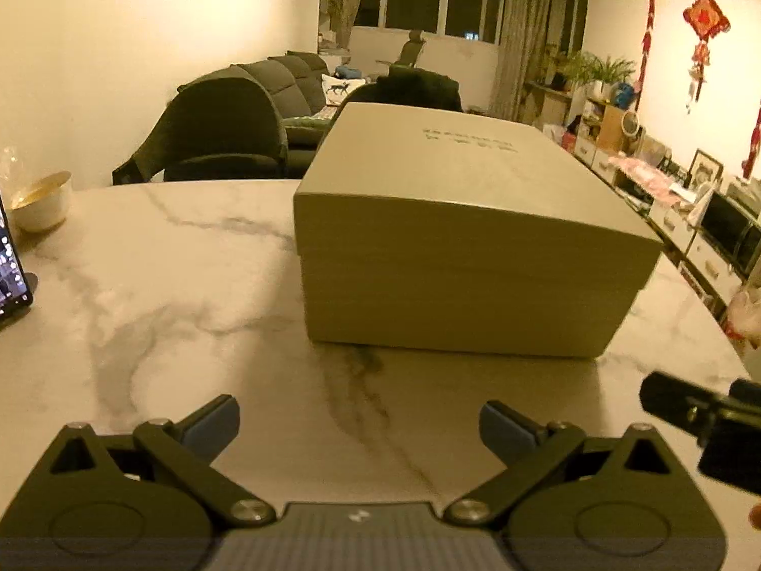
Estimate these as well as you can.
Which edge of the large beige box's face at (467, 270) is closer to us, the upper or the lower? the upper edge
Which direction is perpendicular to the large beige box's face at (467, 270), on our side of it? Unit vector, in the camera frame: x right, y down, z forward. (-0.03, 0.61, -0.79)
